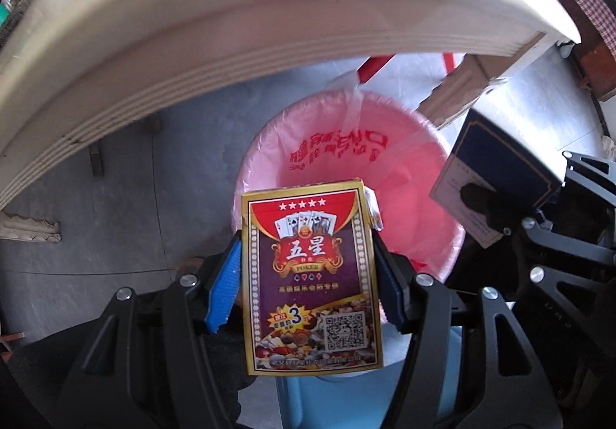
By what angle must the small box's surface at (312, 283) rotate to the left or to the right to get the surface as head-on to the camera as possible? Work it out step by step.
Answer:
Normal (right, down, forward): (-0.13, -0.29, -0.95)
Result: Turn it 6° right
